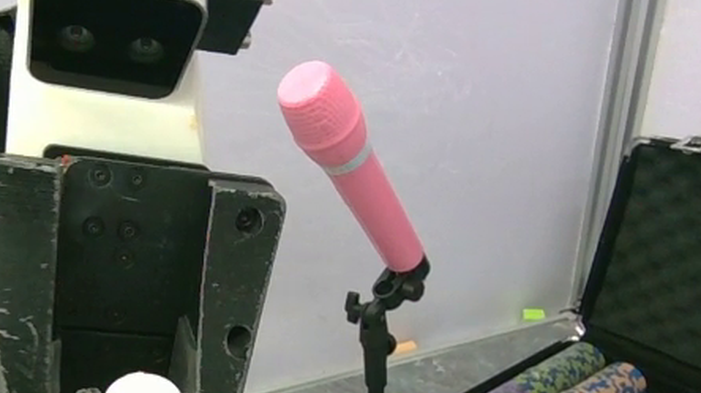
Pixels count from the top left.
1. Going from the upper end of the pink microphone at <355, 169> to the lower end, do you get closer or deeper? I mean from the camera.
deeper
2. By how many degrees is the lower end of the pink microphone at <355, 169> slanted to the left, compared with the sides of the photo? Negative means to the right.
-30
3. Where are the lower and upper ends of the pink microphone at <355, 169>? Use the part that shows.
<413, 269> and <295, 67>
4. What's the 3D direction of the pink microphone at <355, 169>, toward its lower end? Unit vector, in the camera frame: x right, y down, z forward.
(0.35, 0.56, 0.75)
